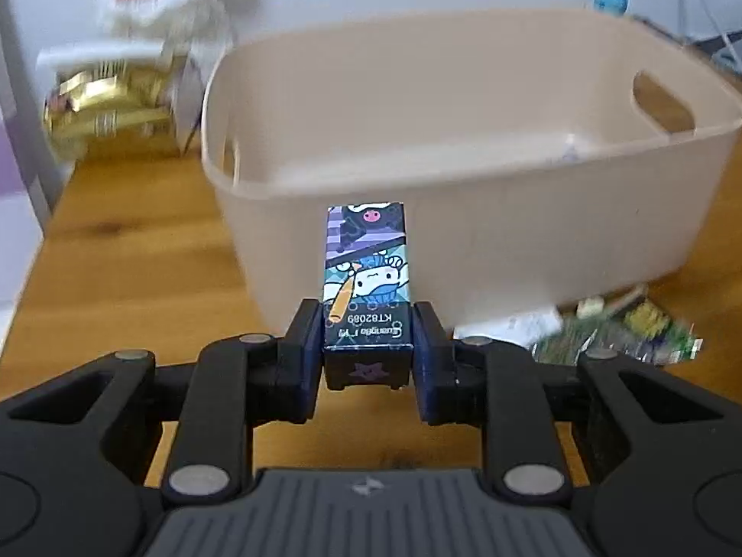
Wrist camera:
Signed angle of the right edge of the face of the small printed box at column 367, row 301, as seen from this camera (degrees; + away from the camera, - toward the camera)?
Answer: -4
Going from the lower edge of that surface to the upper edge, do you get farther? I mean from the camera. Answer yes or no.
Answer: Yes
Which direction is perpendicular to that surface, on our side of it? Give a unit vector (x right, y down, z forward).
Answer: x=-0.04, y=-0.72, z=-0.69
